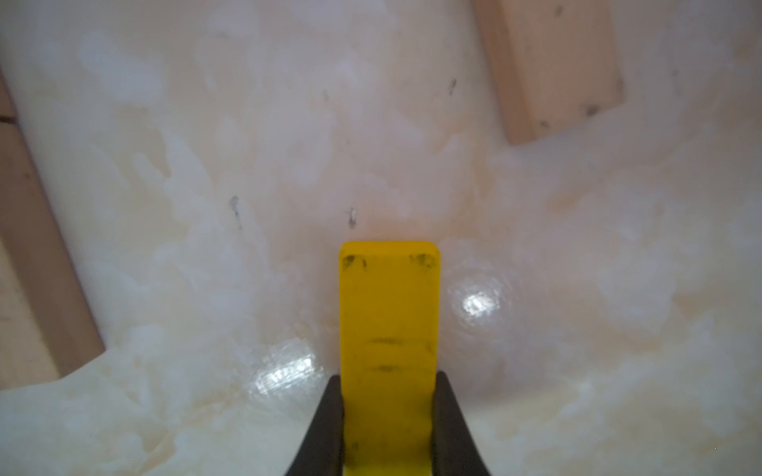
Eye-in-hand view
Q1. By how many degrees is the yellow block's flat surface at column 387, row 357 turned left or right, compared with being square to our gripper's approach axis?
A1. right by 1°

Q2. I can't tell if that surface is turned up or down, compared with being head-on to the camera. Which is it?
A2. down

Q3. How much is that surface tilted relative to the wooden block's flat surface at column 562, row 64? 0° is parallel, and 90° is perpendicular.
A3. 5°

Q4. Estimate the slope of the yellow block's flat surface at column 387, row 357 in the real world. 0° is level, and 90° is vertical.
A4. 3°

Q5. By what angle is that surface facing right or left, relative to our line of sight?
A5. right by 3°

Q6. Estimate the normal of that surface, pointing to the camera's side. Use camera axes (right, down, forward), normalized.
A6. x=0.03, y=0.14, z=-0.99

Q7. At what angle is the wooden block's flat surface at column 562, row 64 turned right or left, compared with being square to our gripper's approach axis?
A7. left by 3°

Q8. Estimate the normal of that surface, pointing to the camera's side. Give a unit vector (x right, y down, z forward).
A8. x=-0.04, y=0.21, z=-0.98

